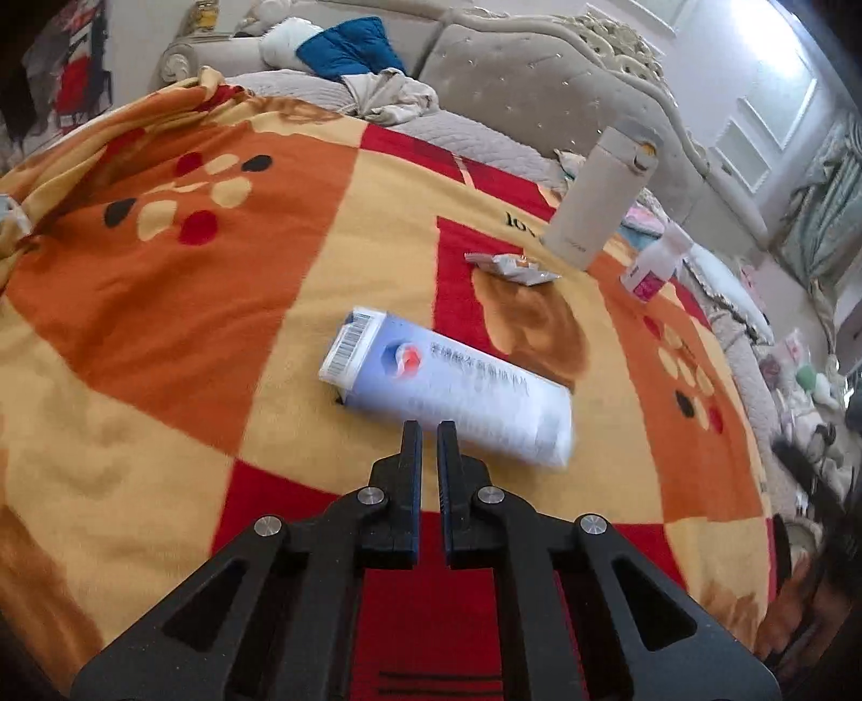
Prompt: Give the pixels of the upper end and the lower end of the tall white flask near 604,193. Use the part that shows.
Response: 645,127 and 560,259

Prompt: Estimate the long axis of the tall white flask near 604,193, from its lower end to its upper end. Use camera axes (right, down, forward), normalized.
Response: x=0.31, y=-0.58, z=-0.75

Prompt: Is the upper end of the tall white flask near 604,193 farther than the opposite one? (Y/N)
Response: N

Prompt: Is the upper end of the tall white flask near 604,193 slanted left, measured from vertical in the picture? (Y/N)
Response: N

